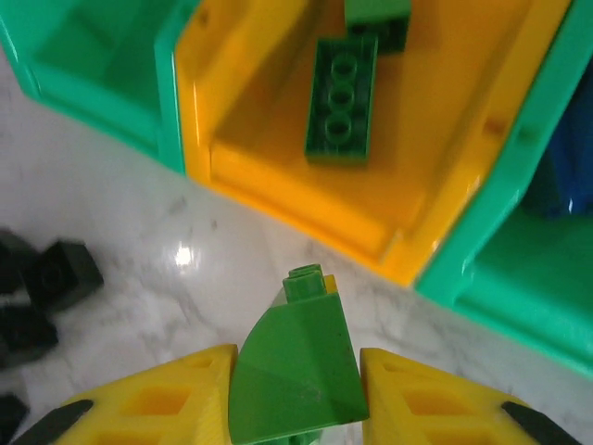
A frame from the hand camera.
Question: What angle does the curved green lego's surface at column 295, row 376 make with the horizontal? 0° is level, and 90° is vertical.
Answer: 8°

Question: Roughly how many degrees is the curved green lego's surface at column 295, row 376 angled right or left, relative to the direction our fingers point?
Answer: 4° left

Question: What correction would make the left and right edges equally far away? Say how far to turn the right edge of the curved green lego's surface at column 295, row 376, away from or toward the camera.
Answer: Turn it 5° away from the camera

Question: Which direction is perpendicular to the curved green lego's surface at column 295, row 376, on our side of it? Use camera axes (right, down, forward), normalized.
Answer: (-0.07, -0.19, -0.98)

